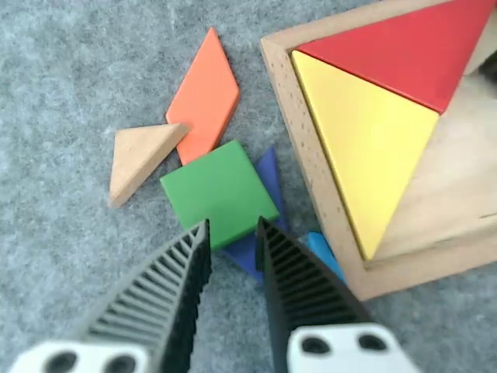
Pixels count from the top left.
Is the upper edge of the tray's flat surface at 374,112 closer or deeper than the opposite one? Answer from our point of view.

Deeper

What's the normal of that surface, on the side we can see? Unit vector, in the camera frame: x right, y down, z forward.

[-0.06, -0.21, -0.98]

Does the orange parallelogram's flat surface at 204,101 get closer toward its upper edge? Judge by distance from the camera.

No

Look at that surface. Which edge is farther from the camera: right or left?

Left

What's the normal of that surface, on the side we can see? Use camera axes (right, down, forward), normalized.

[-0.09, -0.22, -0.97]

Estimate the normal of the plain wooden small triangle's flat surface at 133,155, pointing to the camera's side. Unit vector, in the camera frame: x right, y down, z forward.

[-0.30, -0.25, -0.92]

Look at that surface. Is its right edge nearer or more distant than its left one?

Nearer

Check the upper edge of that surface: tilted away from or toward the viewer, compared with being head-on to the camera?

Away

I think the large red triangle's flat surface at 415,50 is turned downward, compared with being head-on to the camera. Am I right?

No

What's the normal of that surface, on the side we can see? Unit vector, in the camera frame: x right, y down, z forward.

[-0.06, -0.22, -0.97]

